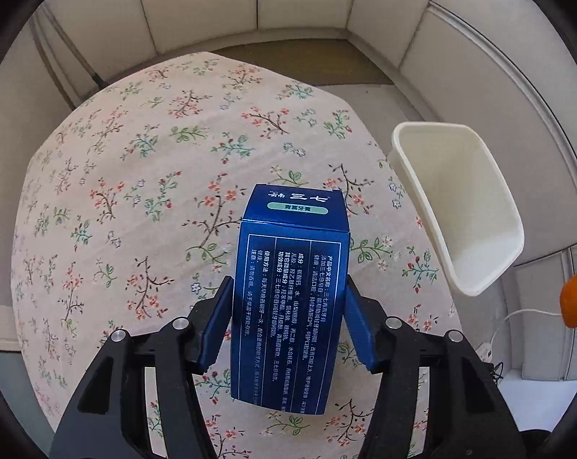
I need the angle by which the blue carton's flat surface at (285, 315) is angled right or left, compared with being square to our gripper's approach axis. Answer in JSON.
{"direction": "left", "degrees": 3}
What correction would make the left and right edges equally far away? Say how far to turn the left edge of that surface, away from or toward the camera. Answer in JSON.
{"turn": "toward", "degrees": 3}
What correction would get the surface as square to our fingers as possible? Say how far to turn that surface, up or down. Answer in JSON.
{"turn": "down", "degrees": 24}
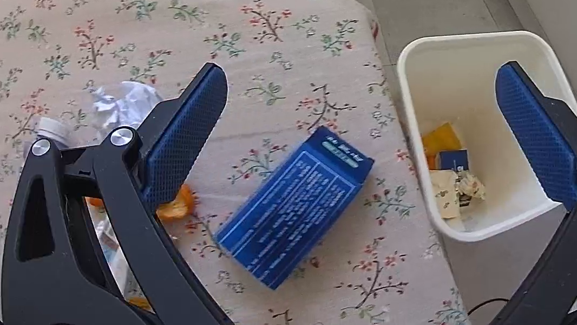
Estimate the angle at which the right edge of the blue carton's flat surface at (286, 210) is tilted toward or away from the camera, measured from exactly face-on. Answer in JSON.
{"direction": "toward", "degrees": 1}
